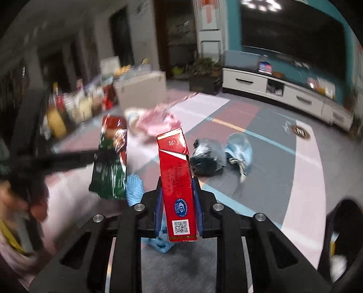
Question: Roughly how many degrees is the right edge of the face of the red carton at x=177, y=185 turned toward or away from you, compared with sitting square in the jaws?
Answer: toward by 8 degrees

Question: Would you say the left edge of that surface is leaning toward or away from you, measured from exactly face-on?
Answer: away

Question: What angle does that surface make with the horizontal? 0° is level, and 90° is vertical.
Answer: 35 degrees

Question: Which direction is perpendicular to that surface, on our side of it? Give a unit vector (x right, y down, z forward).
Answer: [-0.12, -0.27, -0.95]

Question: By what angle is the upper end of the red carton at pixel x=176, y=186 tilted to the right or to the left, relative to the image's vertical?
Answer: left by 7 degrees

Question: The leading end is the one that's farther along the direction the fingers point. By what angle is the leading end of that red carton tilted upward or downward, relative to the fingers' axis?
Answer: up by 58 degrees

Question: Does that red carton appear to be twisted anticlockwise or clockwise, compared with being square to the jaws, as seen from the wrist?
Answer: anticlockwise

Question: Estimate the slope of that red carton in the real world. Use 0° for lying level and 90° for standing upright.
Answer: 35 degrees

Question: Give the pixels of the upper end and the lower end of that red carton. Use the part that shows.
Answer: x=170, y=129 and x=184, y=242

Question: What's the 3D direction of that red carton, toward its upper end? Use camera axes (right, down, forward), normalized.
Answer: [-0.12, -0.95, 0.28]

